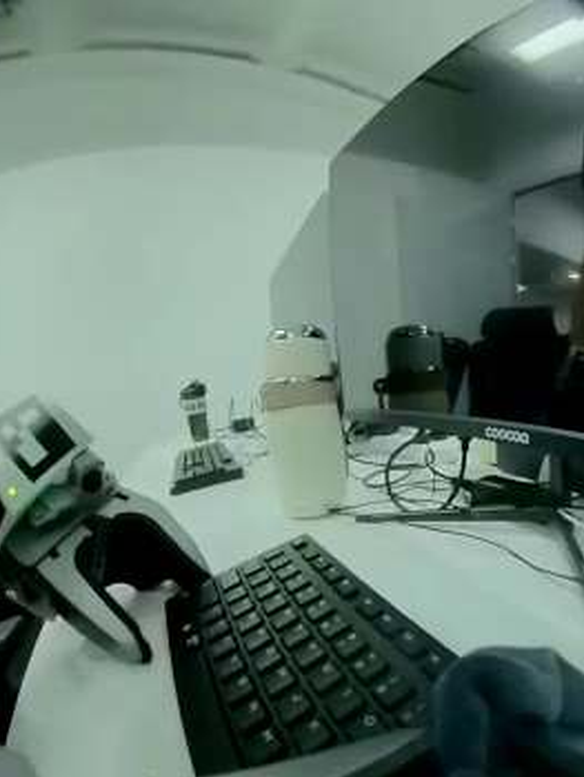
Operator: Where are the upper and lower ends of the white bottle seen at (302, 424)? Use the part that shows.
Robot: (295, 327) and (314, 515)
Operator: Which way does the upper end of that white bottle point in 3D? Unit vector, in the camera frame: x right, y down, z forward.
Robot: [-0.08, -1.00, 0.02]
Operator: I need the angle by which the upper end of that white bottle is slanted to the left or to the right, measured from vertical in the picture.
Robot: 6° to the left
